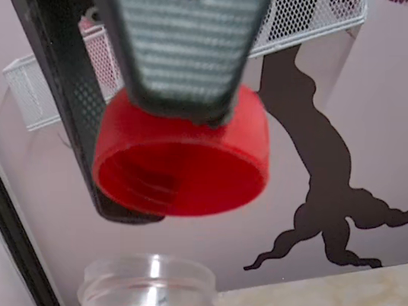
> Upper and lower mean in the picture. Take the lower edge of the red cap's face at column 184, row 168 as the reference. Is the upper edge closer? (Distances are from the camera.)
yep
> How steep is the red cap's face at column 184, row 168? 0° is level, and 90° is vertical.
49°
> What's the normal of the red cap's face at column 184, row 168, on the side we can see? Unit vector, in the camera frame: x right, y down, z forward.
(-0.06, 0.87, -0.50)
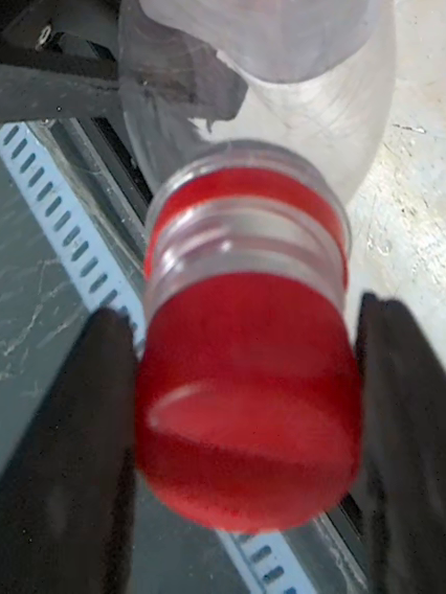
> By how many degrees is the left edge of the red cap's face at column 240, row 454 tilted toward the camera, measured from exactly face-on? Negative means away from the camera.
1
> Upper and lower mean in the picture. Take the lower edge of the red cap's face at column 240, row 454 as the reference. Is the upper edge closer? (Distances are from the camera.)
yep
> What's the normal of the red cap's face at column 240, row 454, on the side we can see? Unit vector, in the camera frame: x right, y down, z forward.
(-0.01, 0.71, -0.71)
